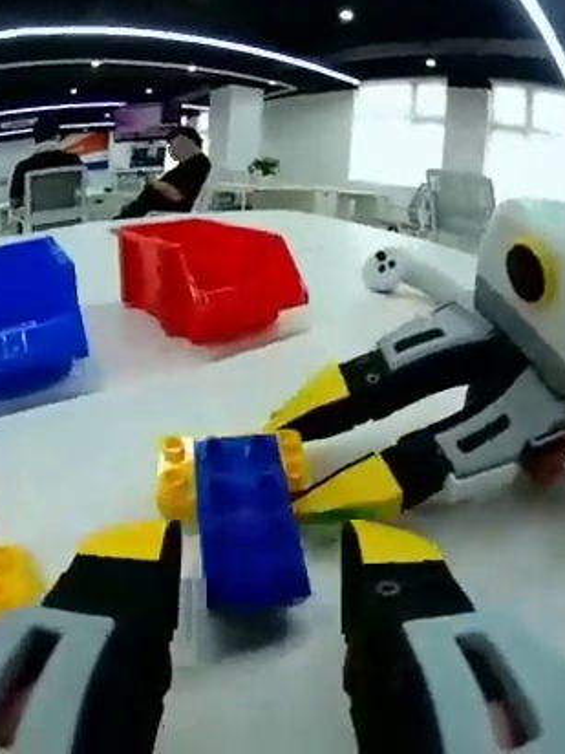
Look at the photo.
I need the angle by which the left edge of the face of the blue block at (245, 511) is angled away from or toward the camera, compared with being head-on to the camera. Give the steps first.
Normal (right, down, forward): x=0.07, y=-0.69, z=-0.72
Result: 0°

